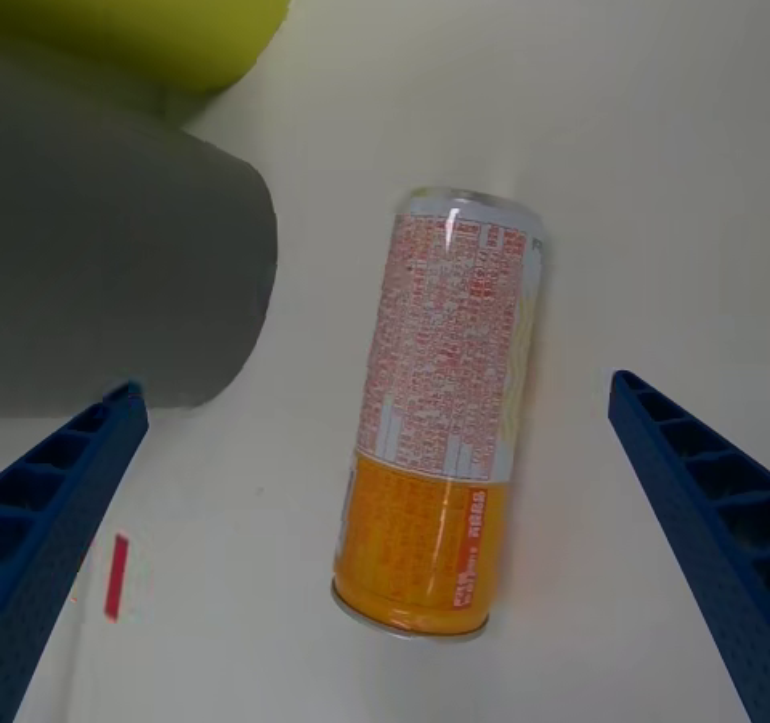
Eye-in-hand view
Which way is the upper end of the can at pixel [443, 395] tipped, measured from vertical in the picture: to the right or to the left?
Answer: Right
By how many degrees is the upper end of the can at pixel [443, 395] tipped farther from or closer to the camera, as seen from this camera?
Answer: Closer by 7°
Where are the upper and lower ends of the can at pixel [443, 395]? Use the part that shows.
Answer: [477, 193] and [402, 633]
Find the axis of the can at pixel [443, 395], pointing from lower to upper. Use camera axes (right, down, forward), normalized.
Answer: (0.18, -0.98, -0.07)
